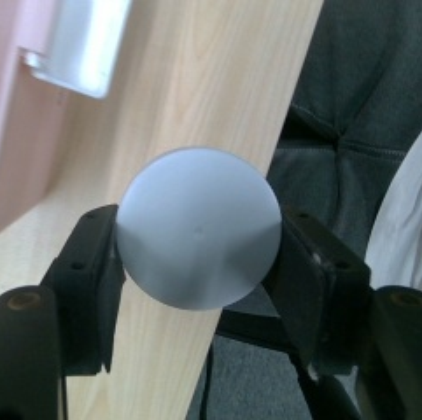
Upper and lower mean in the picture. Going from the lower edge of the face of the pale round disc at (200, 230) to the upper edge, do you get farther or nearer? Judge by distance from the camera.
nearer

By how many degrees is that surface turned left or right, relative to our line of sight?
right by 6 degrees

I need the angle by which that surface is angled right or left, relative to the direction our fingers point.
left by 1 degree

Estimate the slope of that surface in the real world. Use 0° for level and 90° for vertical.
6 degrees

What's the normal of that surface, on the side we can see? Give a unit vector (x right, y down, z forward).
(0.12, 0.15, -0.98)

